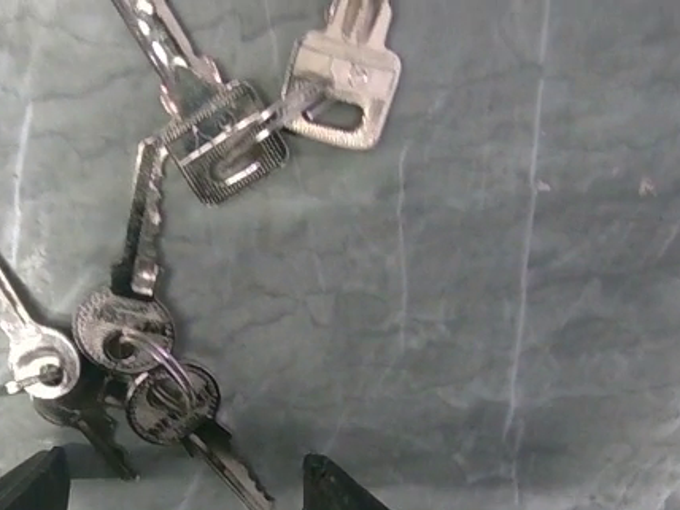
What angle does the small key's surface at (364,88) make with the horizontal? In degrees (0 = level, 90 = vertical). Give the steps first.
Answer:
Normal (right, down, forward): x=0.14, y=0.24, z=-0.96
Up: x=0.13, y=0.32, z=-0.94
Result: 5°
